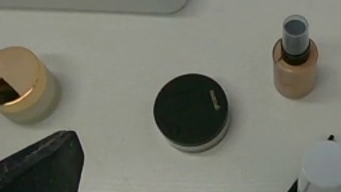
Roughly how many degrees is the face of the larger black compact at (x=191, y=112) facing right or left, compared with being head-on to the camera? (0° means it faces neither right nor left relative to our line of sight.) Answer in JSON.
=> {"direction": "left", "degrees": 11}
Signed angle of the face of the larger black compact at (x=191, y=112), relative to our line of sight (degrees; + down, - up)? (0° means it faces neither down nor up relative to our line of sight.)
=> -19
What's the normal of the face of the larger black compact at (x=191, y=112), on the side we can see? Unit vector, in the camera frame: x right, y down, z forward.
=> x=-0.22, y=-0.34, z=-0.91
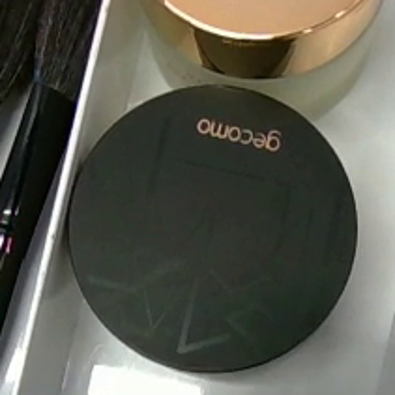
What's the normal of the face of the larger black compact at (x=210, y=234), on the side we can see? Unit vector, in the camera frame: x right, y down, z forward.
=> x=-0.03, y=-0.33, z=-0.94
